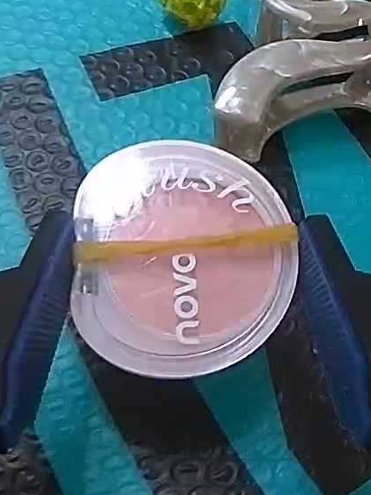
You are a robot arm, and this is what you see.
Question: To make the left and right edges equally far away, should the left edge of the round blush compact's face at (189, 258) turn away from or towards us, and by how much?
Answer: Turn it 5° away from us

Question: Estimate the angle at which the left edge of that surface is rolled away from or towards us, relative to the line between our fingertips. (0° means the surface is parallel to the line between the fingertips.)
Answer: 3° towards

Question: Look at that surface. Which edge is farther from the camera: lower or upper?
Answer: Upper

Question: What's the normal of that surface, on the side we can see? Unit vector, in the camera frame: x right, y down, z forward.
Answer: x=0.08, y=-0.24, z=-0.97

